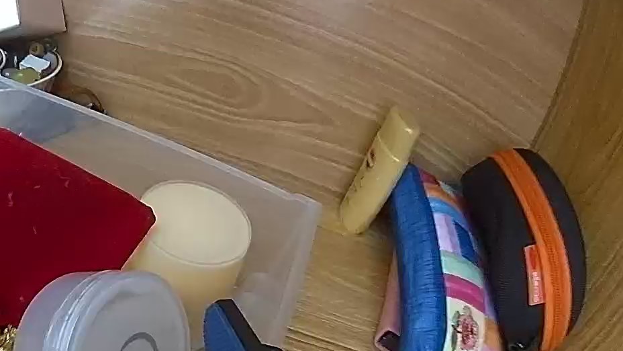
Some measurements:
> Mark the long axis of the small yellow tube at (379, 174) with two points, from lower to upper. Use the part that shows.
(346, 230) and (408, 115)
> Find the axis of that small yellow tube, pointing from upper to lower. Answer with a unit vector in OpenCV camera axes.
(-0.39, 0.77, 0.51)
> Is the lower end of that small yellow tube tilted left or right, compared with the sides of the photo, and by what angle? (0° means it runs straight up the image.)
Left by 28°.
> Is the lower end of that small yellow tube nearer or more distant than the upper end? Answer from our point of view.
More distant.
